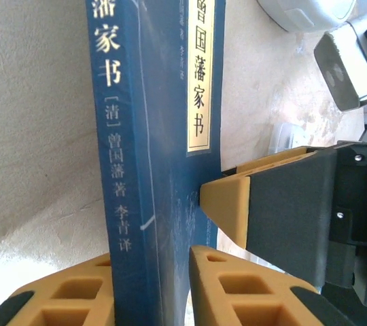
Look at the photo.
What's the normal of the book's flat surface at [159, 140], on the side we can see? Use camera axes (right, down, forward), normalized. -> [0.96, 0.01, -0.27]
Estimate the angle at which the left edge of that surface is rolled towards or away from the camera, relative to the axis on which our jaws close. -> Towards the camera by 70 degrees
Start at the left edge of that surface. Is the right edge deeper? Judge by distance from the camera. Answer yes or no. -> Yes
